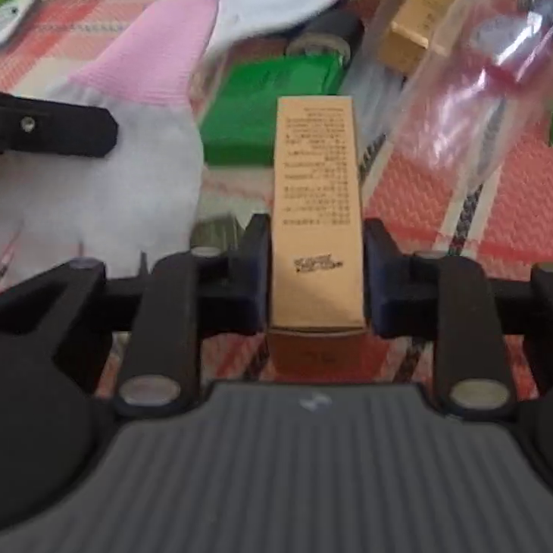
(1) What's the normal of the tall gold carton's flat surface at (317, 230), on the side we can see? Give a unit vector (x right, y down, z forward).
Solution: (-0.10, -0.48, -0.87)
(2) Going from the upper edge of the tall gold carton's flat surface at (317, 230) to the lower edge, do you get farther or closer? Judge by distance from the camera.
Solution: Closer.
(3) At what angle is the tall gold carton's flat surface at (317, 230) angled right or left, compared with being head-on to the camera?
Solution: 3° left.
